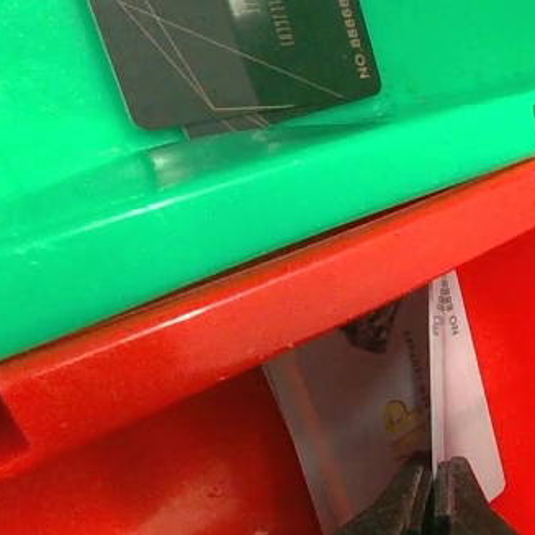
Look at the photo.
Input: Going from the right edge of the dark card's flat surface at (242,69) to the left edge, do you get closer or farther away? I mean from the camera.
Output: closer
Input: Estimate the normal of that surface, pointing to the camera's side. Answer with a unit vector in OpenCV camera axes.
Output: x=0.42, y=0.03, z=-0.91
